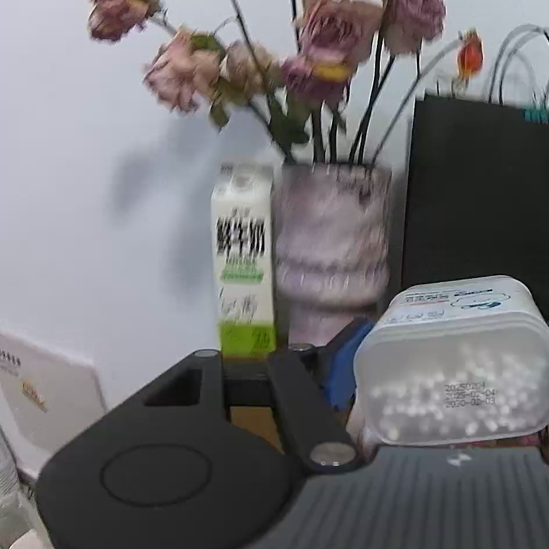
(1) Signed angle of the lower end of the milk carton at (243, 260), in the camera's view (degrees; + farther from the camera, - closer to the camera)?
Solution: 16
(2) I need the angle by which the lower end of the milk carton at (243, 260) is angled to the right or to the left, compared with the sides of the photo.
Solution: 2 deg to the right.
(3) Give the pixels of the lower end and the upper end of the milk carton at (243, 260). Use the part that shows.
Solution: (250, 356) and (243, 164)
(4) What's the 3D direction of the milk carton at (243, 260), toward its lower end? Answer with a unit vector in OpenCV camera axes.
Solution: (0.02, 0.96, 0.29)
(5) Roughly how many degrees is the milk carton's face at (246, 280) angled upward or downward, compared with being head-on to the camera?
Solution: 19 deg downward.
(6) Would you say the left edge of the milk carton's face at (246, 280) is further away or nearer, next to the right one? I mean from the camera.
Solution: Further away.
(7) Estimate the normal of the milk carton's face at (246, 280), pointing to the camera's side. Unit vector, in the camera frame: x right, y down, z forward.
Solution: (-0.09, 0.32, -0.94)
